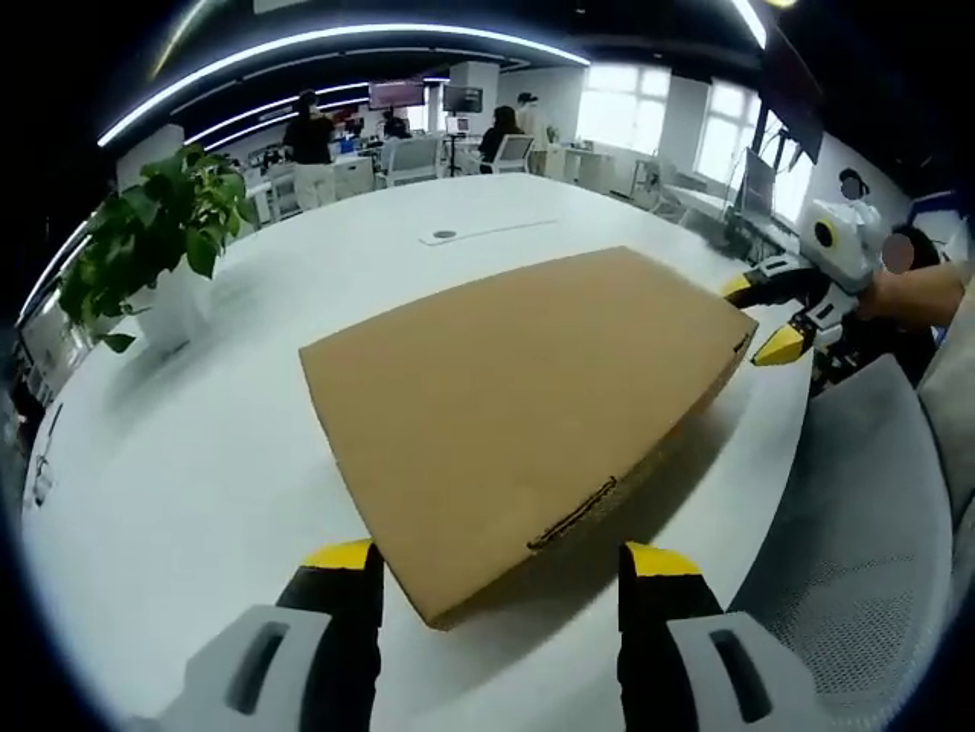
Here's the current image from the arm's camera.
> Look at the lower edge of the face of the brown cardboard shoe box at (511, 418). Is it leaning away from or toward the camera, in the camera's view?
toward
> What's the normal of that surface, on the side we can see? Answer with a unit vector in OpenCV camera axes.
[0.01, -0.74, -0.67]
